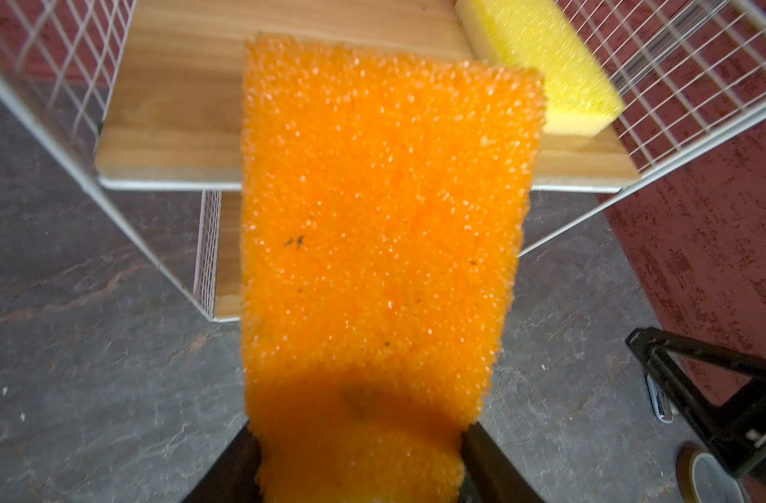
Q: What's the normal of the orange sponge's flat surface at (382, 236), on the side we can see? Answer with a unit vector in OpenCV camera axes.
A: [0.15, 0.20, -0.97]
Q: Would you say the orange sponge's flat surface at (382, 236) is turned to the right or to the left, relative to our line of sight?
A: right
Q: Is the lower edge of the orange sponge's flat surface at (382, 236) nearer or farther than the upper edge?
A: farther
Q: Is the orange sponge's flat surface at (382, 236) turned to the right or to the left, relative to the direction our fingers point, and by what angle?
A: 4 degrees right
